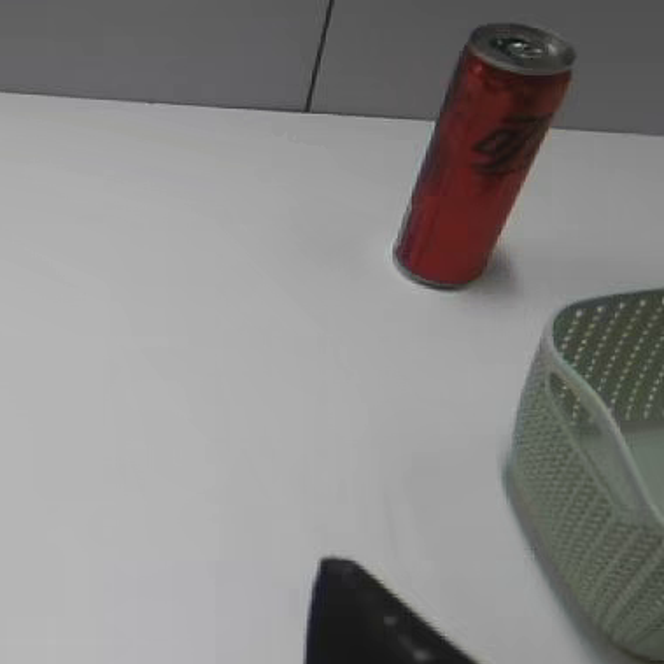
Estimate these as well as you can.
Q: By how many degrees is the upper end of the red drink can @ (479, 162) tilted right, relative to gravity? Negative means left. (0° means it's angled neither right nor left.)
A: 1
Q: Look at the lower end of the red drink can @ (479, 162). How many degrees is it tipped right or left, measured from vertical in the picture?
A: 22 degrees left
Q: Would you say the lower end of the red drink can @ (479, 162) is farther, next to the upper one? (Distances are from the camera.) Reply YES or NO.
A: YES
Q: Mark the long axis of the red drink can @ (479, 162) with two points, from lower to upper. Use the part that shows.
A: (429, 284) and (533, 27)
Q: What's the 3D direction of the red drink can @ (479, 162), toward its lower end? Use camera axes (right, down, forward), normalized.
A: (-0.20, 0.69, 0.69)
